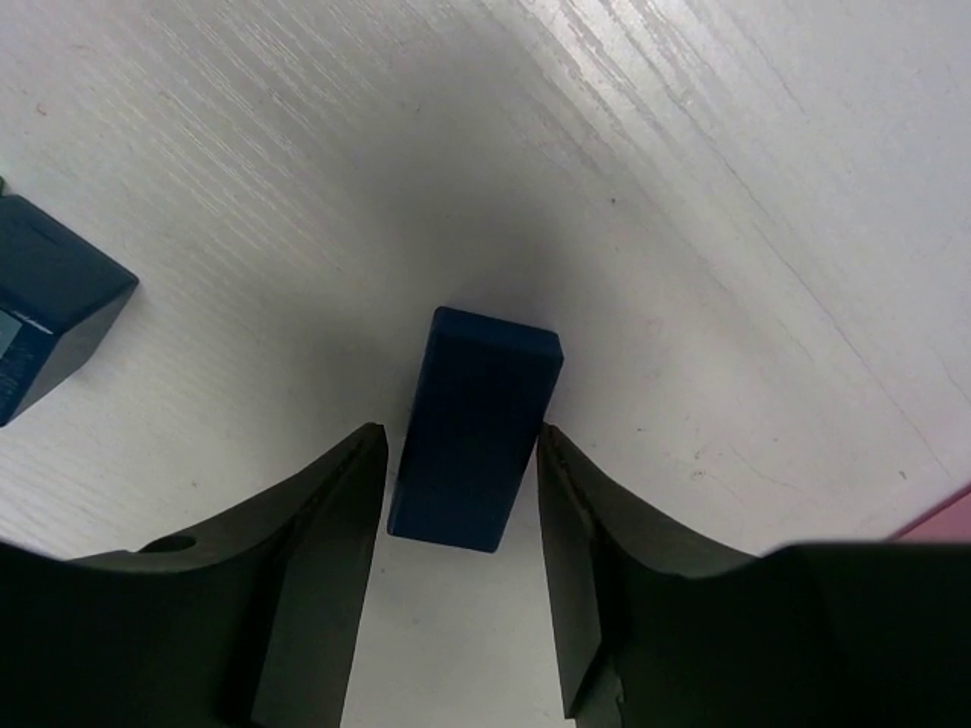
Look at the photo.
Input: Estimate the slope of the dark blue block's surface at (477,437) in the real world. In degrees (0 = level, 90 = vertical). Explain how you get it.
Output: Normal (right, down, forward): [0.03, 0.46, -0.88]
Up: [0.01, 0.46, -0.89]
Result: 1 degree.
